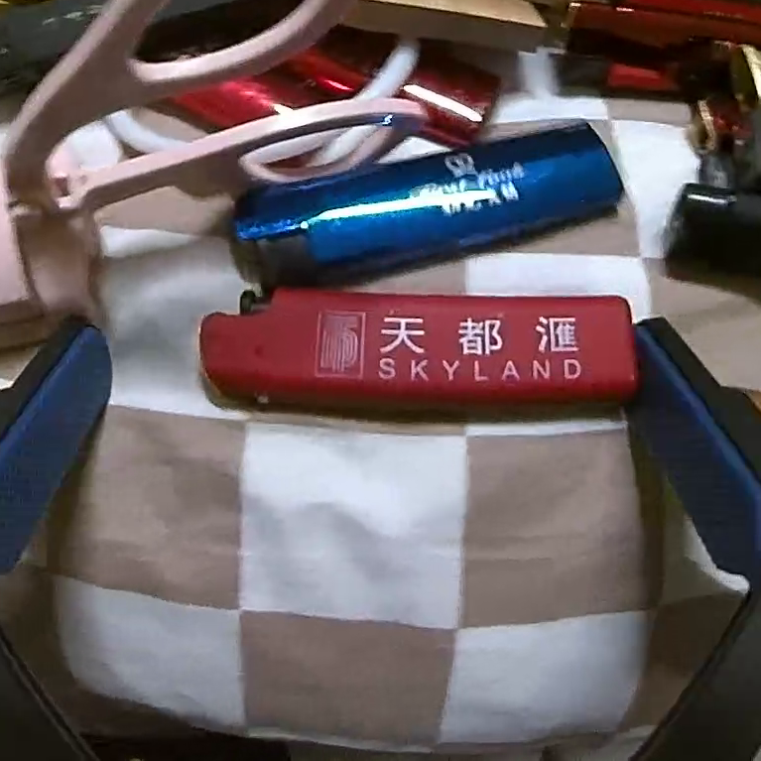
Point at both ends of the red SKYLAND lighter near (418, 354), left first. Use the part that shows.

(199, 340) and (637, 350)

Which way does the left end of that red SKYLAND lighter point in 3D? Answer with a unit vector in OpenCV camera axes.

(-1.00, -0.04, 0.00)

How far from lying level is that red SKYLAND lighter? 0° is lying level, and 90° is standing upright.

1 degree.

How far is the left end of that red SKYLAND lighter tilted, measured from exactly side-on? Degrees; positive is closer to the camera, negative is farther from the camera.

4

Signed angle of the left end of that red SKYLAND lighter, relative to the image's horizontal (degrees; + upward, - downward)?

1

